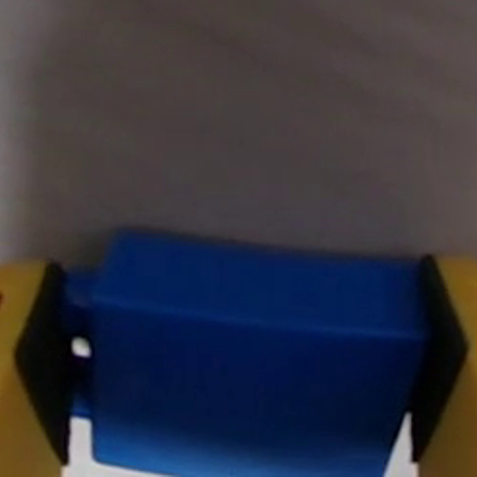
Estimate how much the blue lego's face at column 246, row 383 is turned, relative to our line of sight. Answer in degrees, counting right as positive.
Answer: -7
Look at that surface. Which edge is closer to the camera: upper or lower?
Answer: the upper edge
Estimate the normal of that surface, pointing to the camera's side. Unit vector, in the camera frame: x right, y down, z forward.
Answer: [-0.11, 0.51, -0.85]
